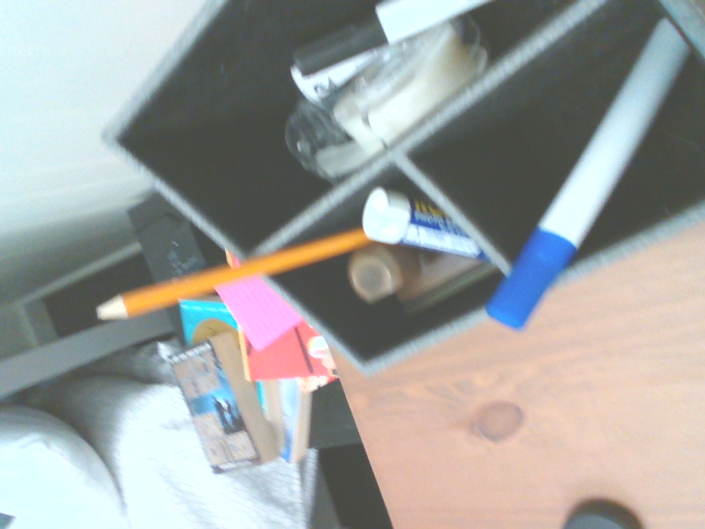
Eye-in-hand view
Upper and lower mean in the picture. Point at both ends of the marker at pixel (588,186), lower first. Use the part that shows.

(505,325) and (683,28)

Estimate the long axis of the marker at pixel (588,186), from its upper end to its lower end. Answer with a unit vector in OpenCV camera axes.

x=-0.52, y=0.85, z=-0.05

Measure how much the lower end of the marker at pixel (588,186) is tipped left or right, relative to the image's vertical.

Left by 31 deg

